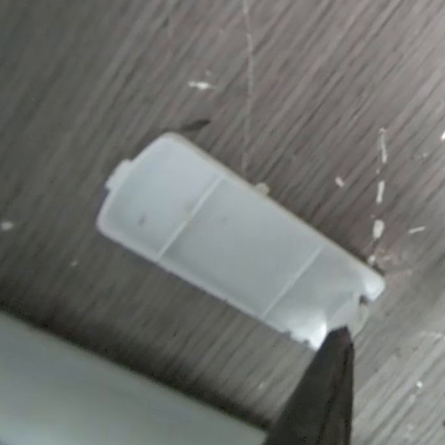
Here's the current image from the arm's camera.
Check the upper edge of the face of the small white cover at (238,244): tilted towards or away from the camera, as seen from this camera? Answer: towards the camera
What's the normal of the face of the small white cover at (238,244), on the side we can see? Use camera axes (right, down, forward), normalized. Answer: x=-0.25, y=0.52, z=-0.81
